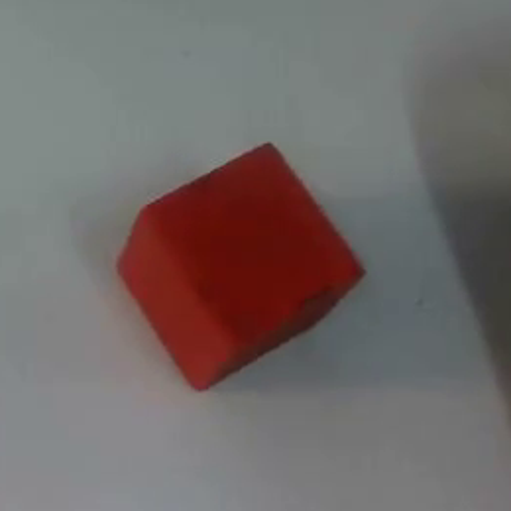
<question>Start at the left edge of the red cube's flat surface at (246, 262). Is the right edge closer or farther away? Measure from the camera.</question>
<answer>Farther away</answer>
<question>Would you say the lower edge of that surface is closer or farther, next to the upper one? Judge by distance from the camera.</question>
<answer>Closer</answer>
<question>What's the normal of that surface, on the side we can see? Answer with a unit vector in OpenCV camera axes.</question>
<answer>[0.25, -0.38, -0.89]</answer>
